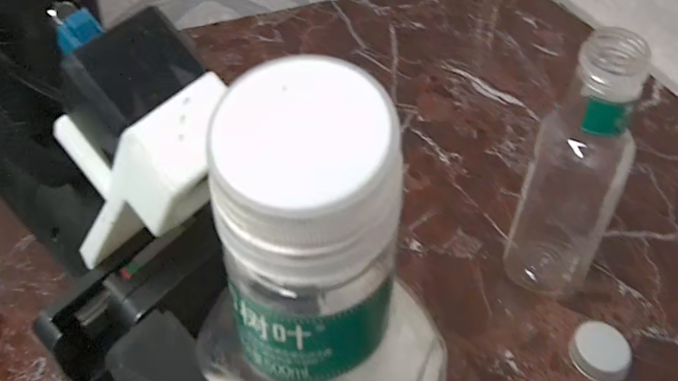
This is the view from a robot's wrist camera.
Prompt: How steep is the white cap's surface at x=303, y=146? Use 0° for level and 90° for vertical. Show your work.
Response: Normal (right, down, forward): [-0.02, -0.56, -0.83]
Up: [0.05, -0.70, -0.72]
Result: 11°

